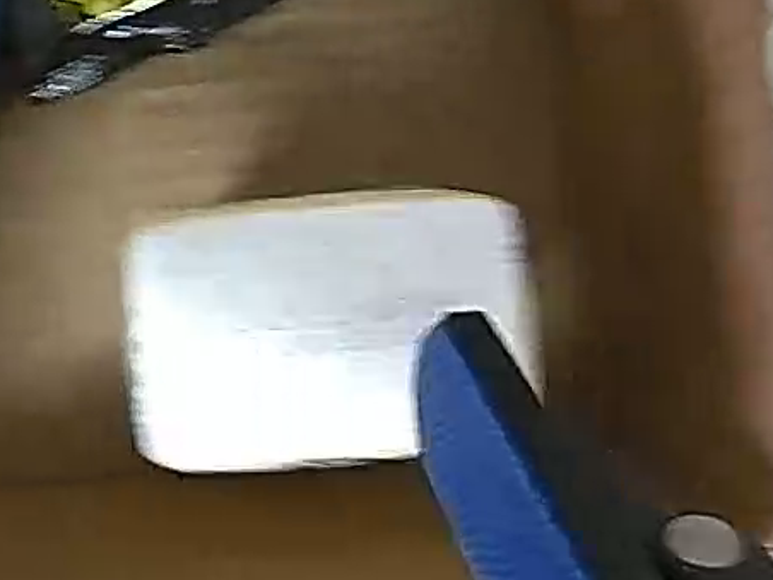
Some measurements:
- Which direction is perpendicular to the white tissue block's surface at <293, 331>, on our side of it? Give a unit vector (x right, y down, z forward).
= [0.11, 0.08, -0.99]
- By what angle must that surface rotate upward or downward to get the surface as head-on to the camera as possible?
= Turn it up by 7 degrees
